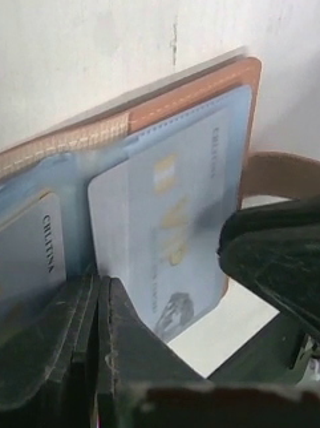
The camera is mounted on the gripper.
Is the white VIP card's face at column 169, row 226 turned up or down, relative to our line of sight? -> Down
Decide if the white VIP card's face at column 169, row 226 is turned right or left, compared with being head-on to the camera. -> Right
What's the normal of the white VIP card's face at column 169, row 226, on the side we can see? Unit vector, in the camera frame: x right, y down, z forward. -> x=0.74, y=0.38, z=-0.55
